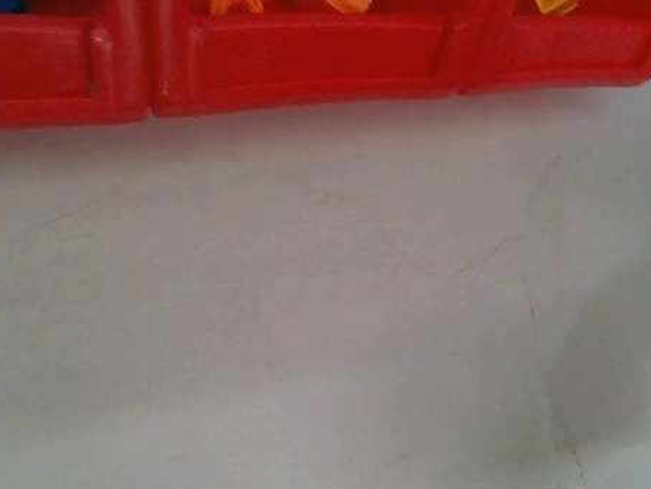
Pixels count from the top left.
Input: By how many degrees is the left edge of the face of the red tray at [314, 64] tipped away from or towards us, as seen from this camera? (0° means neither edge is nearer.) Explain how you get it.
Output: Normal (right, down, forward): [0.52, 0.42, -0.75]
Result: 31 degrees towards us
